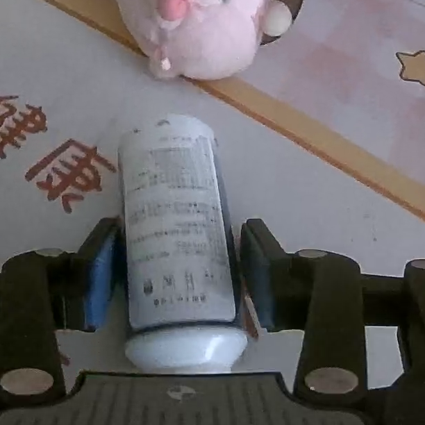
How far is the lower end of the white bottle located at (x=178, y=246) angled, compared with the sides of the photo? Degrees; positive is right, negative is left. 7
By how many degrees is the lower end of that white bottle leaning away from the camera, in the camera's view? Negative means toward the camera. -28
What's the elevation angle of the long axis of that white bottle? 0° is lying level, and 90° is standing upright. 3 deg
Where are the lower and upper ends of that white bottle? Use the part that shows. (x=195, y=375) and (x=161, y=116)
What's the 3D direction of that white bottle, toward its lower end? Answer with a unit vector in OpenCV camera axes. (0.15, 0.86, -0.49)
